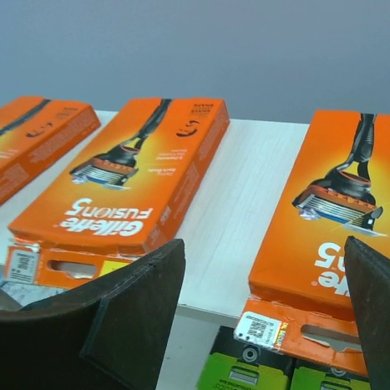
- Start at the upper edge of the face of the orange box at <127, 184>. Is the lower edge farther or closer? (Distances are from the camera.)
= closer
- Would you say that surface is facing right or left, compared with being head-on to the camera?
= left
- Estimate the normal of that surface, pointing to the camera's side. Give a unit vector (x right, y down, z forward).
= x=-0.25, y=-0.72, z=-0.64
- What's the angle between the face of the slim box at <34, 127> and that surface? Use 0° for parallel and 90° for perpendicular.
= 1°
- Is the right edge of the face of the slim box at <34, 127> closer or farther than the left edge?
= closer
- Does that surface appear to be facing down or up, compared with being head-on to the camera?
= up
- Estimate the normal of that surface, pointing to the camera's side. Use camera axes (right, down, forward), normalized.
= x=-0.24, y=-0.72, z=-0.65
